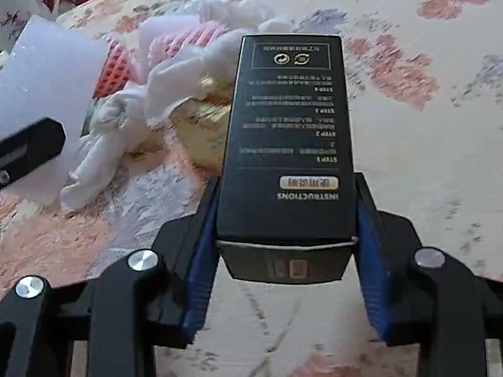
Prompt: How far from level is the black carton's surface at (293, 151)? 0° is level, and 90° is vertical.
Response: 20 deg

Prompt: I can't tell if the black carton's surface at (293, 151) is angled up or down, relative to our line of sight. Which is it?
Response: up

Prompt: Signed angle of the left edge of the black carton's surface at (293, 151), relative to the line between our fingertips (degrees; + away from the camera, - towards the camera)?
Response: 2

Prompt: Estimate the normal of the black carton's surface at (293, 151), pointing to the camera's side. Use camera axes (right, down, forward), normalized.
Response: x=-0.11, y=-0.46, z=-0.88

